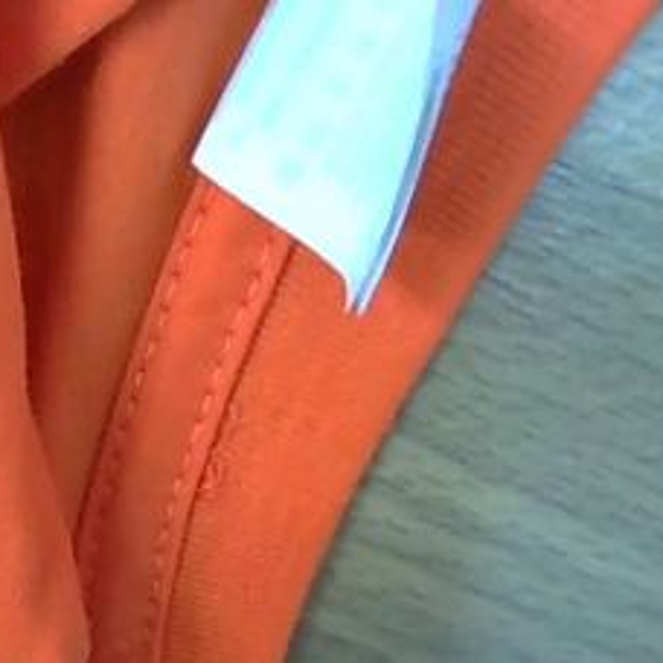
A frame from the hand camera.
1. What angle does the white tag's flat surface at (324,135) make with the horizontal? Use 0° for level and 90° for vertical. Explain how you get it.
Normal (right, down, forward): [-0.19, -0.01, -0.98]
Up: [-0.02, 0.22, -0.98]
Result: 17°.
